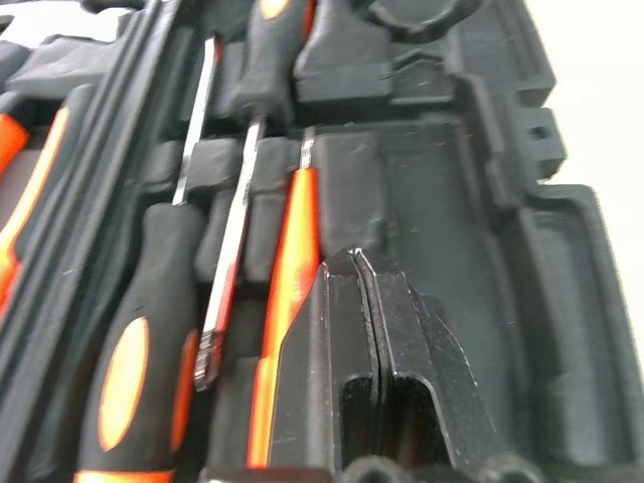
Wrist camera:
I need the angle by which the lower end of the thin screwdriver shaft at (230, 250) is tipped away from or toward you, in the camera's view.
25° toward.
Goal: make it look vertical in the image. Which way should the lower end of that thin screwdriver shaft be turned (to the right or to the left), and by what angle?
Turn it 12° right.
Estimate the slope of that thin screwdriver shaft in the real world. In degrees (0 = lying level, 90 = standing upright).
2°.
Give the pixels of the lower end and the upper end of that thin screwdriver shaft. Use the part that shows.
(202, 390) and (258, 114)
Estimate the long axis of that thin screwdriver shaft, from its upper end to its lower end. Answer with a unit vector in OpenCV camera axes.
x=-0.09, y=0.90, z=-0.43
